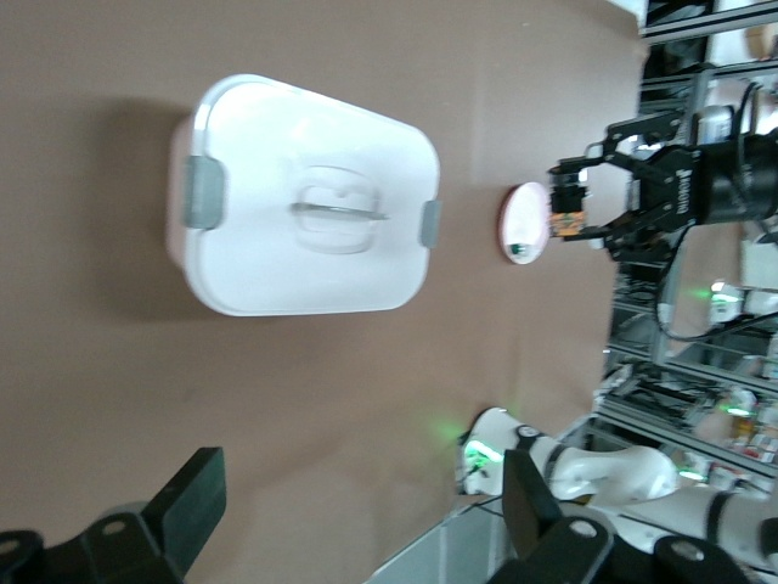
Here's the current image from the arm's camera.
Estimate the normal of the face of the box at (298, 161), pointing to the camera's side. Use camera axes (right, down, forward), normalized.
[0.67, 0.18, -0.72]
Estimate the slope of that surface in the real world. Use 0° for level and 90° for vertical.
0°
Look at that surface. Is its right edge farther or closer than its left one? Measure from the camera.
farther
